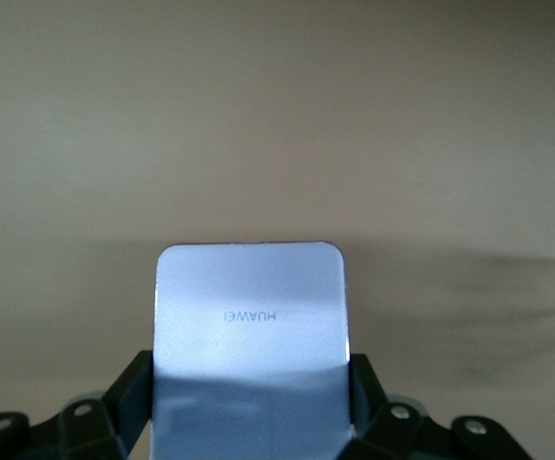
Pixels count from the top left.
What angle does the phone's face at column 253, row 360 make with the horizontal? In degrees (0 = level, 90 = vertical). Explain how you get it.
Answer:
Normal (right, down, forward): [-0.04, -0.20, -0.98]
Up: [0.10, 0.08, -0.99]
Result: 18°
